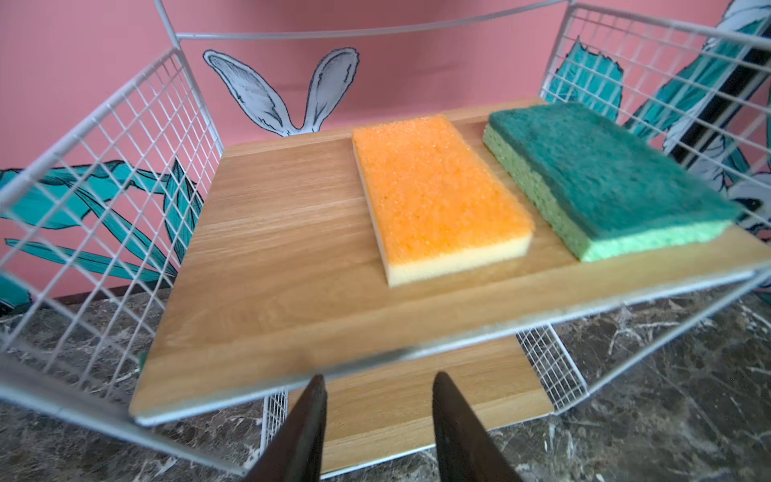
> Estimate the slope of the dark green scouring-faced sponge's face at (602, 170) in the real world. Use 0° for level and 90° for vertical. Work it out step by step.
Normal (right, down, forward): x=-0.06, y=-0.67, z=-0.74
Up: x=-0.04, y=-0.67, z=-0.74
Result: 1°
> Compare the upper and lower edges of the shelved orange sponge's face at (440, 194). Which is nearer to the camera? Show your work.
Normal (right, down, forward): x=-0.05, y=-0.66, z=-0.75
Result: the lower edge
